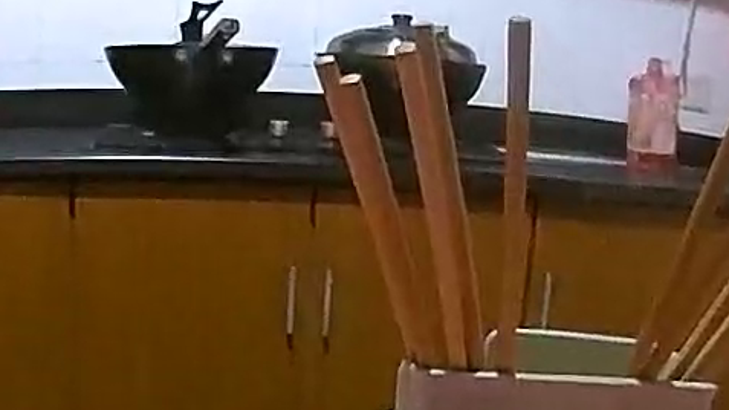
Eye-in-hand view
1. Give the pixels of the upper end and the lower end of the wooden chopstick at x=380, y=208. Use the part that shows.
x=333, y=54 and x=423, y=364
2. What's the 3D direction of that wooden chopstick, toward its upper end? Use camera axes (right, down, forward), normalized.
[-0.26, -0.88, -0.40]
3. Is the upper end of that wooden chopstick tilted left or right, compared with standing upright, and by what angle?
left by 20°
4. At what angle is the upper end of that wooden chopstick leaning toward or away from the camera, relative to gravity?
toward the camera by 20°
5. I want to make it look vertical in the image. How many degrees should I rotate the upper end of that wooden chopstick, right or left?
turn it right by 16°
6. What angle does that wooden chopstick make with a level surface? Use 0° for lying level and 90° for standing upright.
63°
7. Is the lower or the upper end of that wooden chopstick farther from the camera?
the lower end
